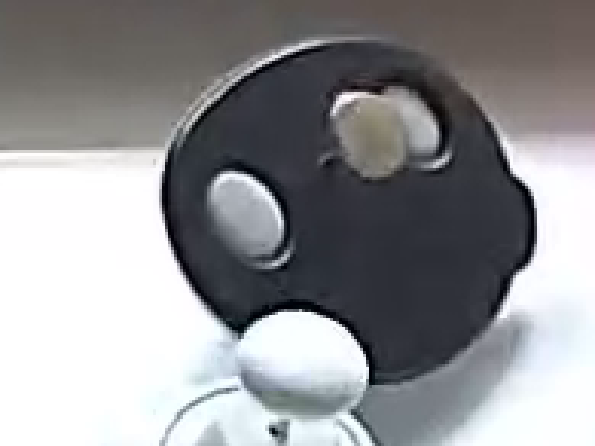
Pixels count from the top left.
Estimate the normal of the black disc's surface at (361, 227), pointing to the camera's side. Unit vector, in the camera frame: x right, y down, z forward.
x=0.37, y=-0.38, z=-0.85
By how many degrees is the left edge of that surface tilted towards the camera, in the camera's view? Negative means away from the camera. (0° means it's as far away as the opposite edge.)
26
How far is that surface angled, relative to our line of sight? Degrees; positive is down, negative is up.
-24
